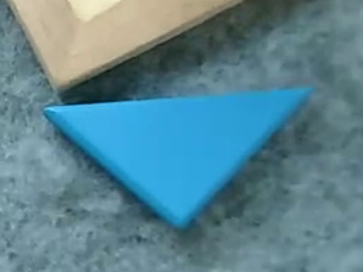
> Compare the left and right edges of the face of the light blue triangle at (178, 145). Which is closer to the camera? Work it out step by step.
Normal (right, down, forward): [0.16, -0.12, -0.98]
Result: left
